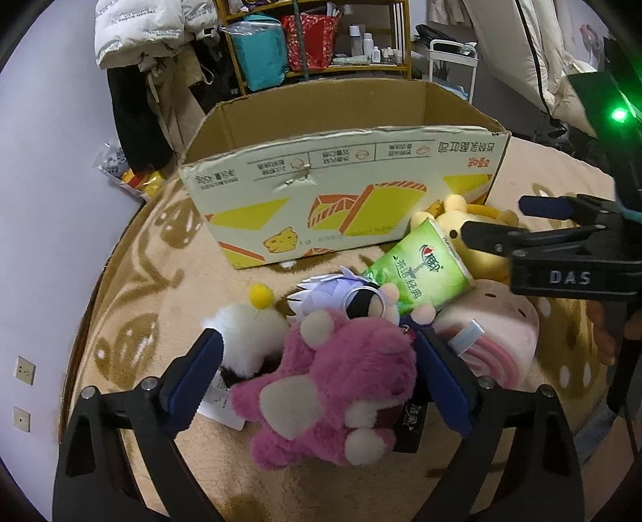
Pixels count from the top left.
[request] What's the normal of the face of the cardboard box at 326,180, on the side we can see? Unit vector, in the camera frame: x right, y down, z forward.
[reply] (0.18, 0.81, -0.56)
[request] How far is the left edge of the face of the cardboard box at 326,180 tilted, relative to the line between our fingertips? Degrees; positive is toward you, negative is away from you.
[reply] 10
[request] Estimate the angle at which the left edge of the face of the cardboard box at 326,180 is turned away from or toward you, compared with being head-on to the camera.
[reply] Toward by 14 deg.
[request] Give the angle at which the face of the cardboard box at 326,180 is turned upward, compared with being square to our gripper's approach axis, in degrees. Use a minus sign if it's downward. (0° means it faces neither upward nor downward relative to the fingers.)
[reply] -40
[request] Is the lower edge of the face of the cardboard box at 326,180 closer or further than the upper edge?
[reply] Further.
